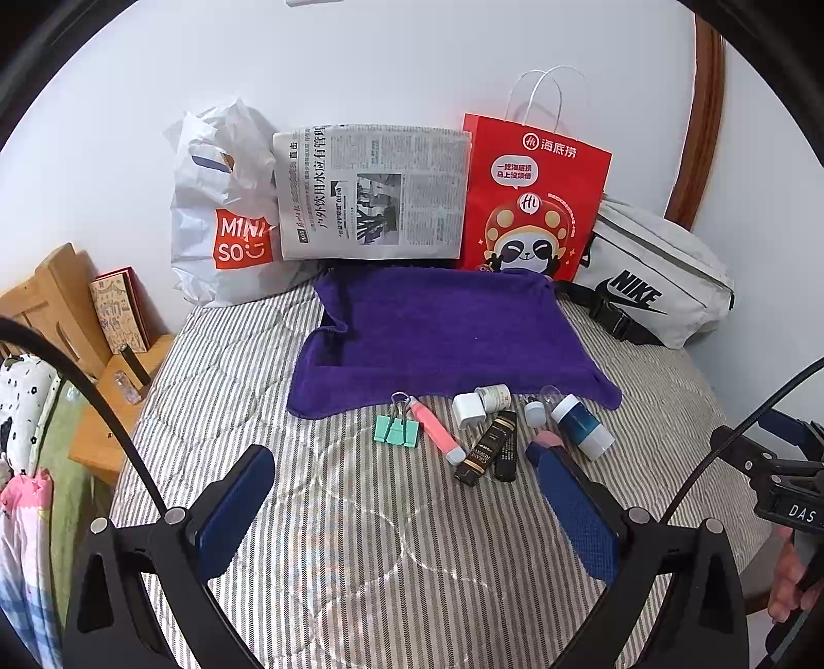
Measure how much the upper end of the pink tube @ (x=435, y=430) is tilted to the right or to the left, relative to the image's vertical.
39 degrees left
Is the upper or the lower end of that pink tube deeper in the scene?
upper
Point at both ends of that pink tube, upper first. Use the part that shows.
(x=409, y=397) and (x=461, y=462)
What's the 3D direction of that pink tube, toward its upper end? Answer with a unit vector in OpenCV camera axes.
(-0.56, -0.60, 0.57)
